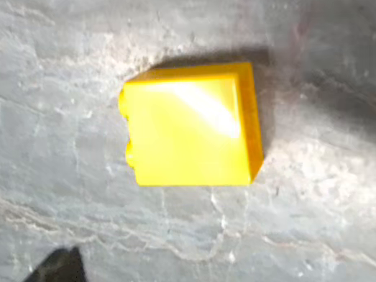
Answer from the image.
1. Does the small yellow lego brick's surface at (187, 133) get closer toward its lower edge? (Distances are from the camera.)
no
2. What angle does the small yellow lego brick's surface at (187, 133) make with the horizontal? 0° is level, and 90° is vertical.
2°
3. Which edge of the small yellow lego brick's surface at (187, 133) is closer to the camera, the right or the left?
right
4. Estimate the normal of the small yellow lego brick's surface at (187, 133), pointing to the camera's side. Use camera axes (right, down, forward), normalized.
(-0.37, 0.38, -0.85)
